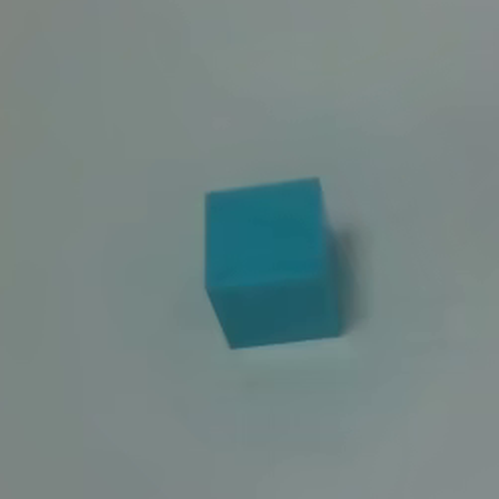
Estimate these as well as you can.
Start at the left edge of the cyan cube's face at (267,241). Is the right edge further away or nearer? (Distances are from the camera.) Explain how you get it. Normal (right, down, forward): (-0.18, -0.58, -0.79)
Result: nearer
